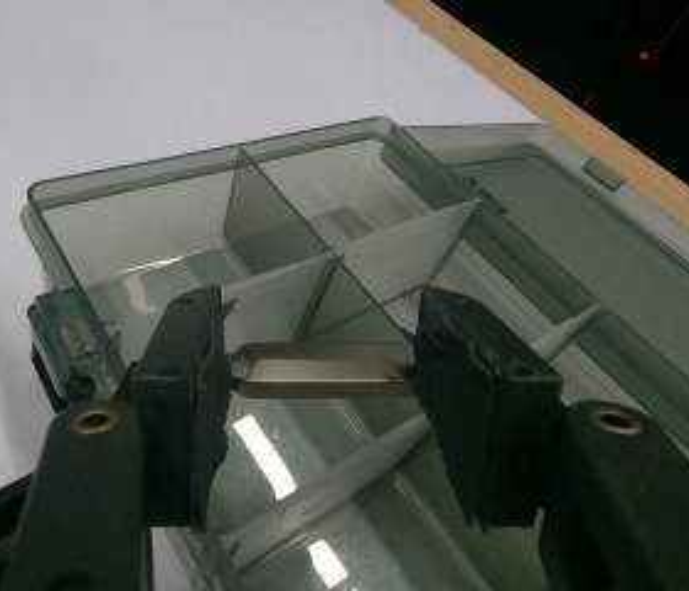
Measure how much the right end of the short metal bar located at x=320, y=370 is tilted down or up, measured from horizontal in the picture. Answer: 0 deg
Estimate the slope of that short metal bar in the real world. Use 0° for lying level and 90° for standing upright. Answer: 8 deg
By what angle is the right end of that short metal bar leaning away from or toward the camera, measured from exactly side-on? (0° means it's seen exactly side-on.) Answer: 10 deg away from the camera
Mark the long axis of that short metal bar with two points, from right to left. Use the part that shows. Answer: x=412, y=370 and x=229, y=370
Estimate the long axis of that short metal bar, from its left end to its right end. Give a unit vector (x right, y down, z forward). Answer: x=0.98, y=0.01, z=0.21
